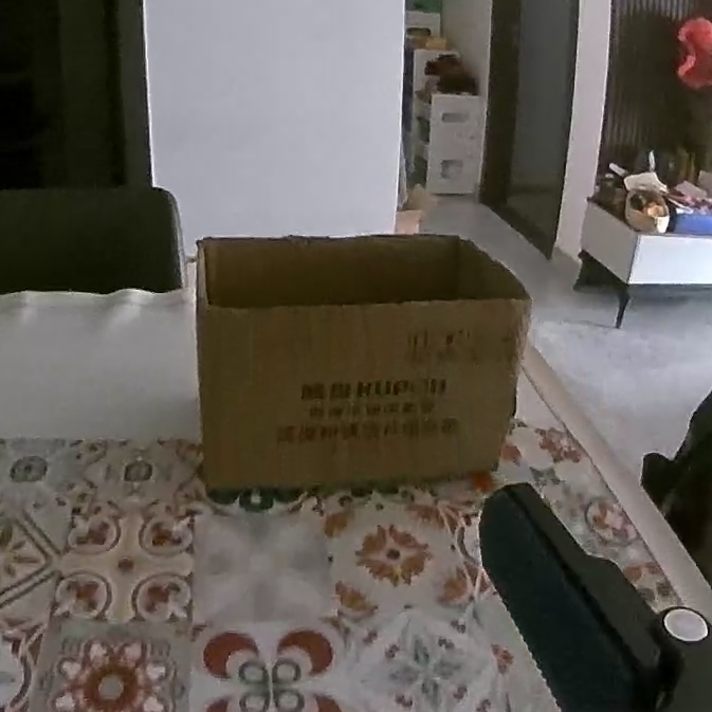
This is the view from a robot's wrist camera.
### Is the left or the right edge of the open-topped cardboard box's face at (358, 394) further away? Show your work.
Normal (right, down, forward): x=0.19, y=0.48, z=-0.85
Result: the right edge

